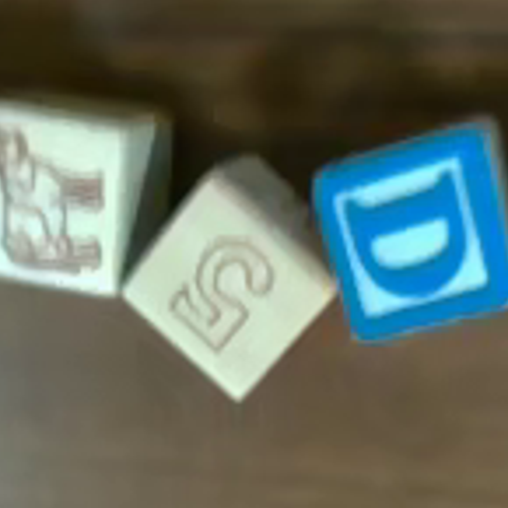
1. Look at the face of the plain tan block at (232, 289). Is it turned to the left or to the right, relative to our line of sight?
To the left.
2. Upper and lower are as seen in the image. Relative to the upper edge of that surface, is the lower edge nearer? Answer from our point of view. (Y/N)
N
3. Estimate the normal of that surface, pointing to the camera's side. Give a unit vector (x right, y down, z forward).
x=-0.25, y=0.23, z=-0.94
